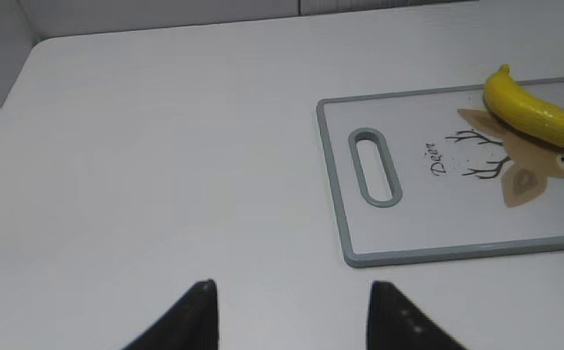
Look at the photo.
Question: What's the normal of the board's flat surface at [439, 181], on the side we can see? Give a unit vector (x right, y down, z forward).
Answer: x=-0.06, y=-0.67, z=-0.74

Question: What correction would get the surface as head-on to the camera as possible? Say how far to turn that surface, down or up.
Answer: Turn it down by 42°

